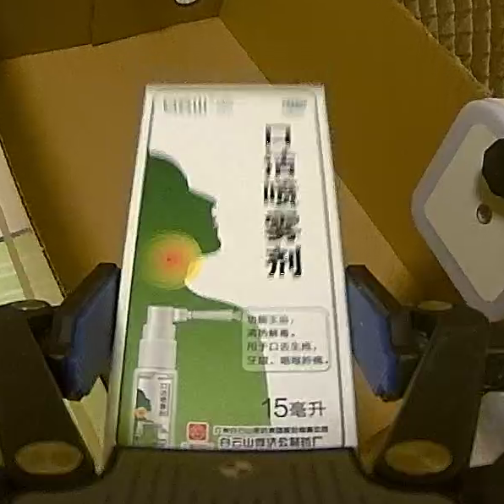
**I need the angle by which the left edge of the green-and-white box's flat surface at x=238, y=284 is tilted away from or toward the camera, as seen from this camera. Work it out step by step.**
Normal (right, down, forward): x=0.00, y=-0.51, z=-0.86
Result: 1° away

